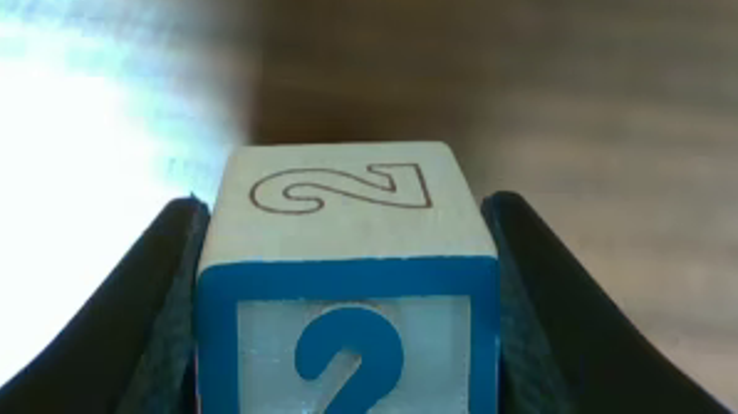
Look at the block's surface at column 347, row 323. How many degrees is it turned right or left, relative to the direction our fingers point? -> Right by 3°
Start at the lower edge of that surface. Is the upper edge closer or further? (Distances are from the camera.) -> Closer
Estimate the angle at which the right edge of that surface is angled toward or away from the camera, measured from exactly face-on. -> Away by 4°
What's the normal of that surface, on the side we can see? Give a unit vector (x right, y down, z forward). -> x=0.09, y=0.37, z=-0.93
